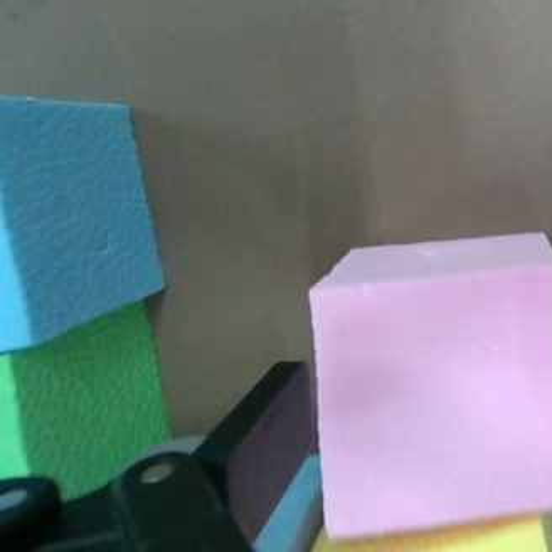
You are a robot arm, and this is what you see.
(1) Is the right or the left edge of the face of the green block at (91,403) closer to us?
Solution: the left edge
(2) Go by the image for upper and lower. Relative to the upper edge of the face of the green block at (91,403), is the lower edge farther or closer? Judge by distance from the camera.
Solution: closer
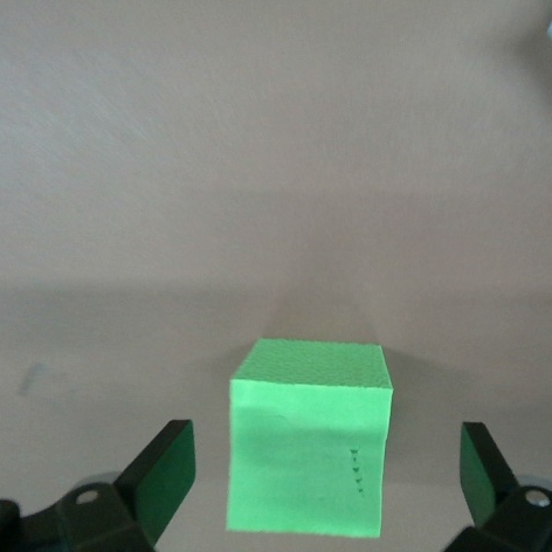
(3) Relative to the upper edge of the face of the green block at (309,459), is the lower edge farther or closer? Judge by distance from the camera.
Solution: farther
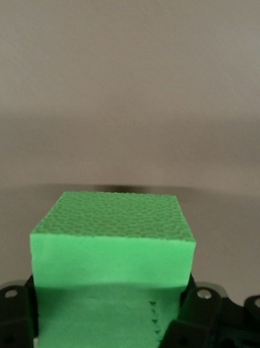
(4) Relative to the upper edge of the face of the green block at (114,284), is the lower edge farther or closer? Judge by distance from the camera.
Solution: farther
